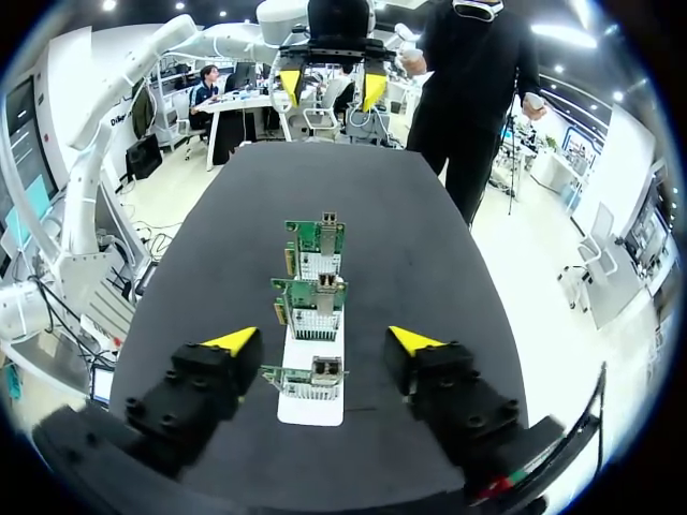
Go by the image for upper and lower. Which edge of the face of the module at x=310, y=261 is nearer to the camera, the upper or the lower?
upper
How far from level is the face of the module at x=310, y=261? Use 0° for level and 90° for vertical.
83 degrees
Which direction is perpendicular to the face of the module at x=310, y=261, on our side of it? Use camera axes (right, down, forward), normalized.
(-0.03, 0.68, -0.74)
